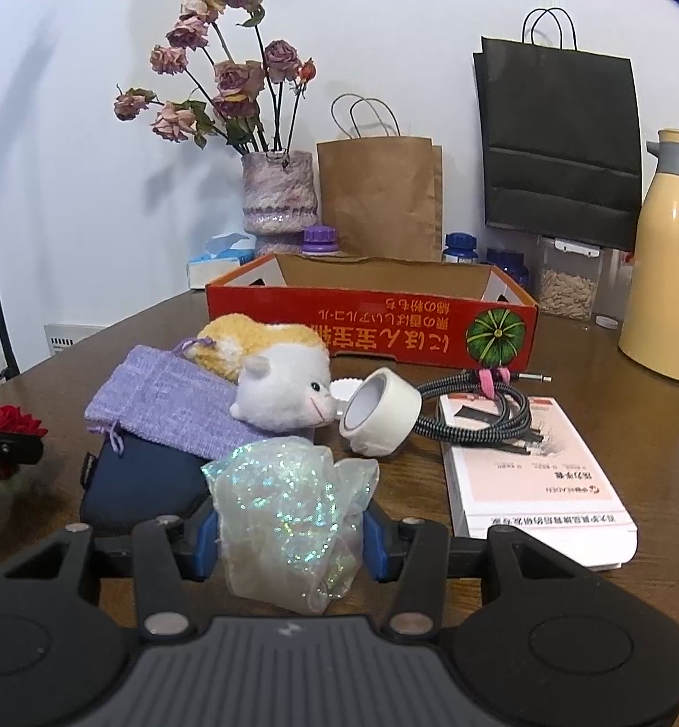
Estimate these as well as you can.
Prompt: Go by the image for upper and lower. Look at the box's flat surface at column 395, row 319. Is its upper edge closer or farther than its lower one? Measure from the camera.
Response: Closer.

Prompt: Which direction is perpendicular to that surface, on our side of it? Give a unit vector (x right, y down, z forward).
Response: (-0.16, 0.42, -0.89)

